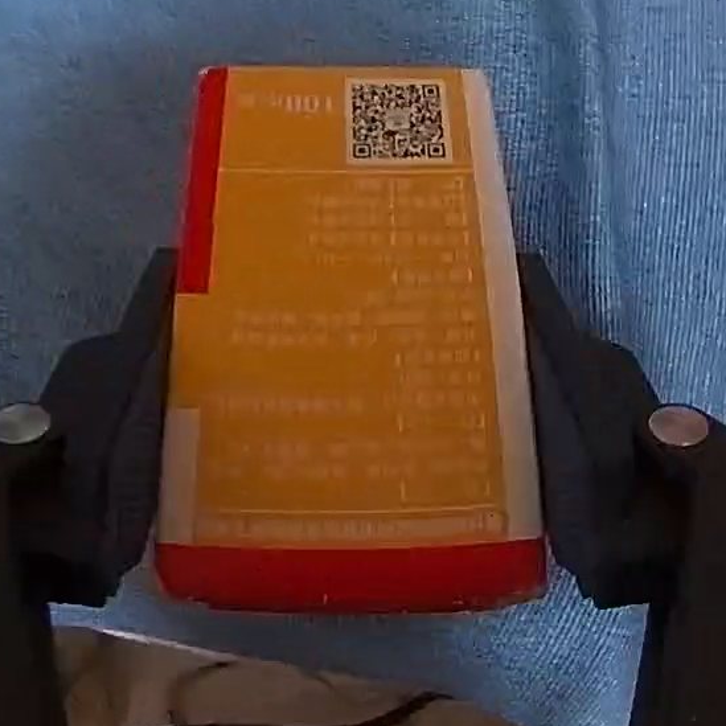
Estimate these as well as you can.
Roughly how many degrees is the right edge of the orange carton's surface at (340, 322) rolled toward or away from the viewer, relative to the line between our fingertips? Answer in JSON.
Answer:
{"direction": "toward", "degrees": 1}
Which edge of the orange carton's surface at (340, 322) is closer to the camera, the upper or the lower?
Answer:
The lower edge
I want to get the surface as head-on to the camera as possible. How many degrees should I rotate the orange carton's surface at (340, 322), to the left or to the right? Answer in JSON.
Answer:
{"turn": "none", "degrees": 0}
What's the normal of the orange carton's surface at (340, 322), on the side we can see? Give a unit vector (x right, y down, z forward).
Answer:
[0.02, -0.33, -0.94]
